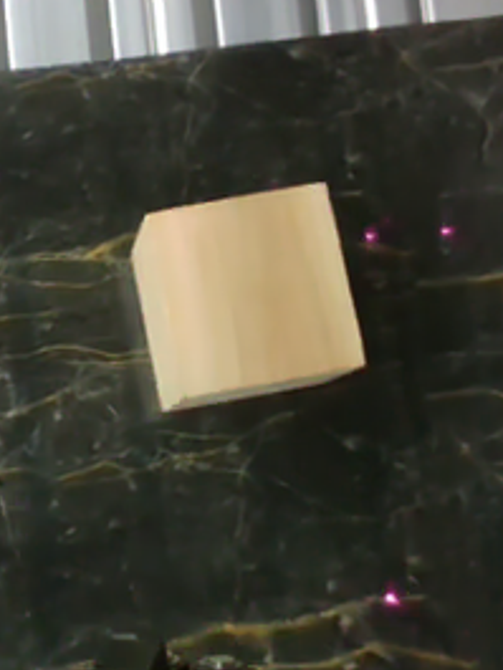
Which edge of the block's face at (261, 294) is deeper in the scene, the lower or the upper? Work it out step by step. Normal (right, down, forward): x=0.14, y=-0.10, z=-0.99
Result: The upper edge
